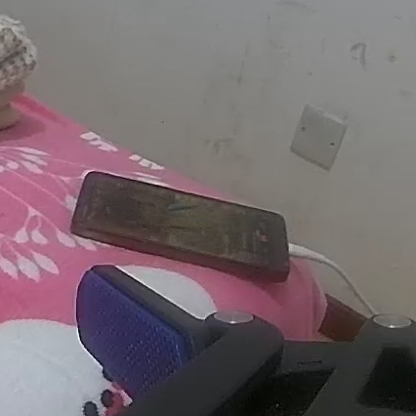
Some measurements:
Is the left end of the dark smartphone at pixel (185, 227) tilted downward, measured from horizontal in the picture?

Nope

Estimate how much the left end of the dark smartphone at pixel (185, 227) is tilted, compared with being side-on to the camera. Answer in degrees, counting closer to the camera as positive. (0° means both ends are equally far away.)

6

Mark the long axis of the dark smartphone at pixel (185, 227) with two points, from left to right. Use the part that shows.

(76, 201) and (293, 252)

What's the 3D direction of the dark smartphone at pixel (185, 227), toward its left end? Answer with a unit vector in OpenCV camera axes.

x=-0.97, y=-0.23, z=-0.13

